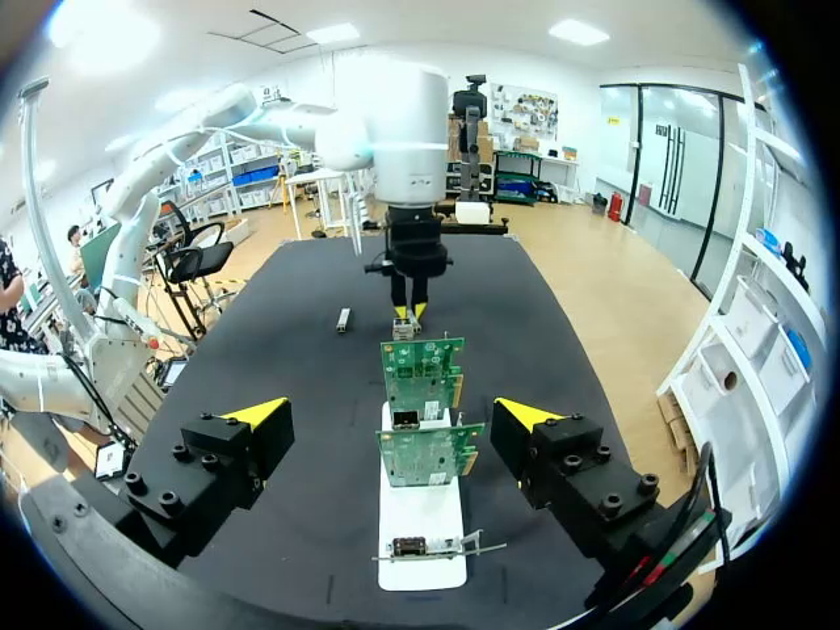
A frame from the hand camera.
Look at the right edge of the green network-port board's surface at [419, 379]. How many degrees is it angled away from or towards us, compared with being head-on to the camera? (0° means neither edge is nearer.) 5° away
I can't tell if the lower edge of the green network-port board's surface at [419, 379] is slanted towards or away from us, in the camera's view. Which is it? away
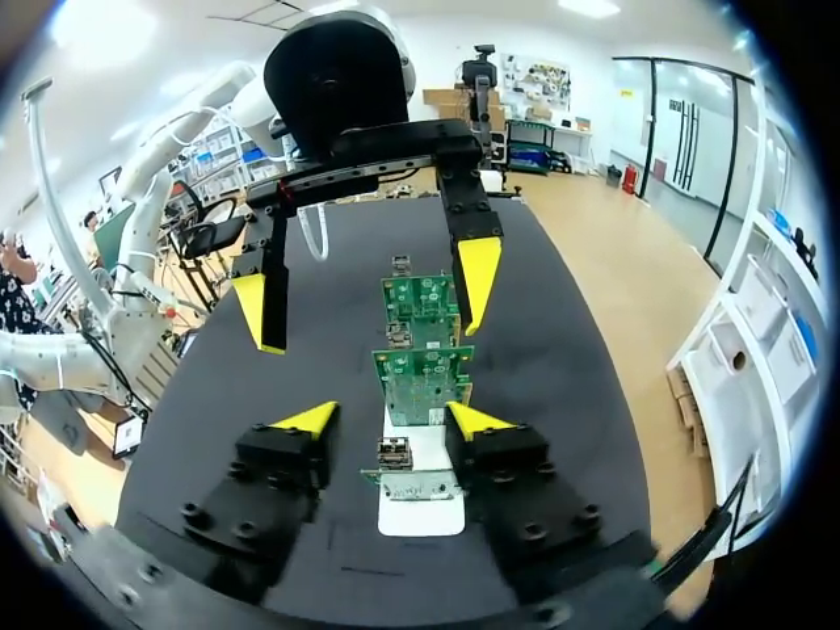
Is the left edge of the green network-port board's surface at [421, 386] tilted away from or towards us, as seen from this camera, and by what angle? 1° towards
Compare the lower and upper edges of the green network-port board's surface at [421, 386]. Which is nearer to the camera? upper
